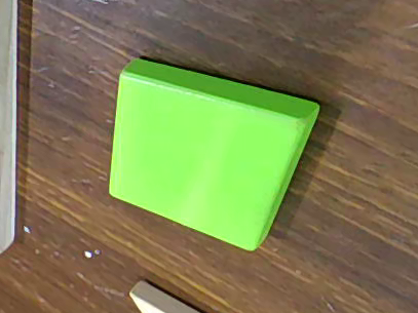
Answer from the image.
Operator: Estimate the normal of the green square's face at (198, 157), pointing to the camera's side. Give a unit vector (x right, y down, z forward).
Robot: x=-0.43, y=0.55, z=-0.71
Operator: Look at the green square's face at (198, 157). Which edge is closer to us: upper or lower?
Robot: the upper edge
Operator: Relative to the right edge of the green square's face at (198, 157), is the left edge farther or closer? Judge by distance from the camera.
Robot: farther
